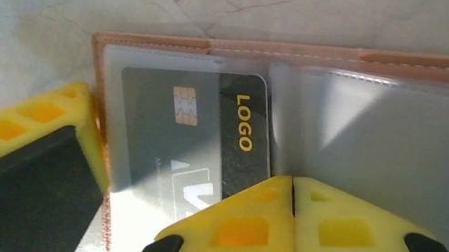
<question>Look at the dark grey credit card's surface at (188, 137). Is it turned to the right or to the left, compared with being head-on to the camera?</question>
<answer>to the left</answer>
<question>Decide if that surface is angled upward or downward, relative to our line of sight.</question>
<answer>downward</answer>
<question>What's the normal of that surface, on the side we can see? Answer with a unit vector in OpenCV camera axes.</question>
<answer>(-0.62, 0.27, -0.74)</answer>
